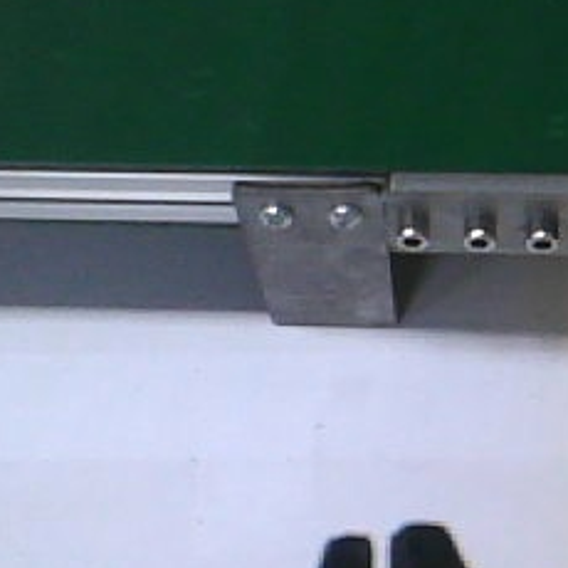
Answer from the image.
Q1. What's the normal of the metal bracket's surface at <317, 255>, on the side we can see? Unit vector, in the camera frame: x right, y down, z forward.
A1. (-0.08, 0.89, -0.44)

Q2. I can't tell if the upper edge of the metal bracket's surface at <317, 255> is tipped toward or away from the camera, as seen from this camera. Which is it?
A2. toward the camera

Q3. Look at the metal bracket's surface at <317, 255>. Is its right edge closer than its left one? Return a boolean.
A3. true

